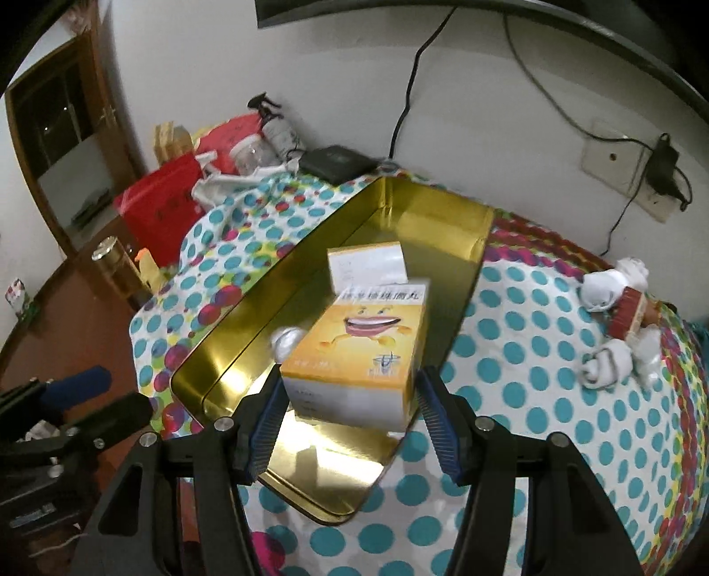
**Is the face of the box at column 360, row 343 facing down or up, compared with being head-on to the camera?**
up

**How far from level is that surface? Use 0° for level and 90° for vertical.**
22°

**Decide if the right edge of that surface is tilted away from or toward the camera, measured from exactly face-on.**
toward the camera

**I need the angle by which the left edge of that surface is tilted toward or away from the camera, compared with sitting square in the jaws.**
away from the camera by 6°

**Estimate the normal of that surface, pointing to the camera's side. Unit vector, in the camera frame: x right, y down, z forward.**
(-0.11, -0.89, -0.45)

